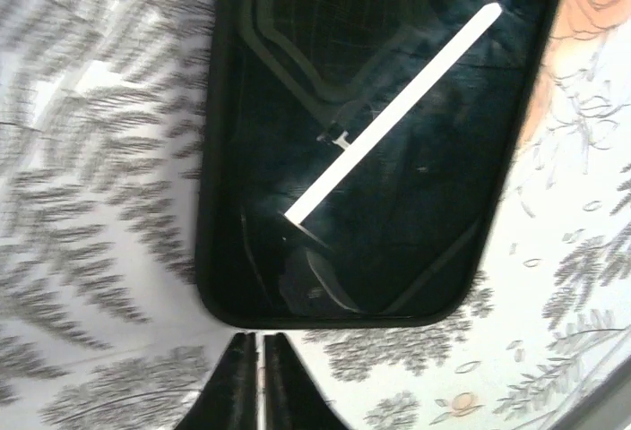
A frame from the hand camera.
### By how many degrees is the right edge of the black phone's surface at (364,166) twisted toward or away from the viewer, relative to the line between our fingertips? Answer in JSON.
{"direction": "away", "degrees": 10}

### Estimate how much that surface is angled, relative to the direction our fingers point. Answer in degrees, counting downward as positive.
-11

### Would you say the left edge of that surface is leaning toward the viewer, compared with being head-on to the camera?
yes

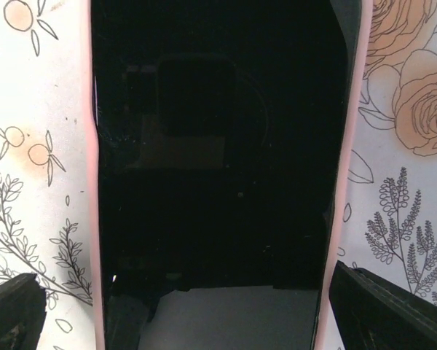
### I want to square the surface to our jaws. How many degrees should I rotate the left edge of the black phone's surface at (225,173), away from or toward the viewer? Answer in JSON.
{"turn": "away", "degrees": 4}

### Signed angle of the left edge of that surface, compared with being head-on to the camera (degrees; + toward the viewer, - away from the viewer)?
9

